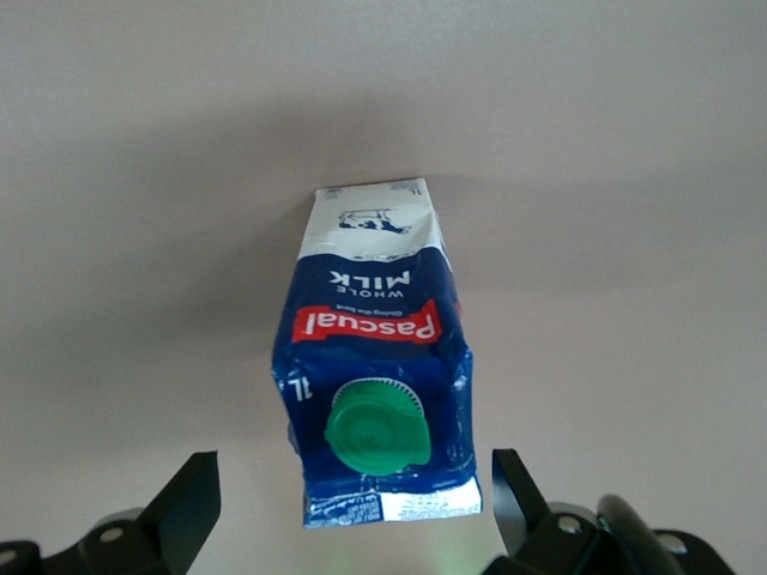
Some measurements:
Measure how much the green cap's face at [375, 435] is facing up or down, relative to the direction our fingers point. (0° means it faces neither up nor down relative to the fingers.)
6 degrees down
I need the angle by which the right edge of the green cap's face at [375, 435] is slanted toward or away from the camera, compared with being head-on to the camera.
7 degrees toward
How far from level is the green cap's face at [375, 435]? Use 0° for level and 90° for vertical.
15 degrees
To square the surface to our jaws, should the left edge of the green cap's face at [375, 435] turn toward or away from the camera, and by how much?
turn it 6 degrees toward the camera
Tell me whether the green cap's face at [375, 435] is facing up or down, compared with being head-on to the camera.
down
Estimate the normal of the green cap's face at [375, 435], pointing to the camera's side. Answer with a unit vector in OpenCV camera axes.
(-0.10, 0.22, -0.97)
